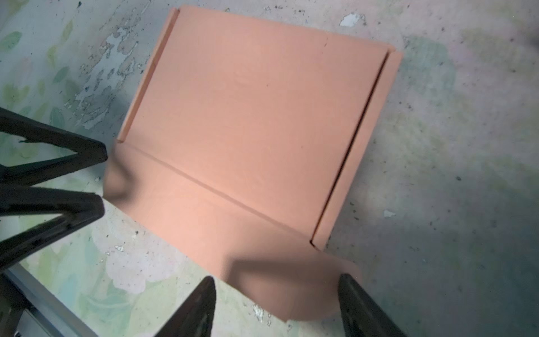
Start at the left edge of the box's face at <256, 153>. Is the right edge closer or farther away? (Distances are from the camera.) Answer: Closer.
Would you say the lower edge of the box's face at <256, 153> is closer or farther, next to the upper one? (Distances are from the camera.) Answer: Closer.
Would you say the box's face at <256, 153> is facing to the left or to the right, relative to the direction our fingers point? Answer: To the left.
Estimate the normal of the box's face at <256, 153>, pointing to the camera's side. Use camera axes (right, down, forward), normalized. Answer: [-0.26, -0.17, -0.95]
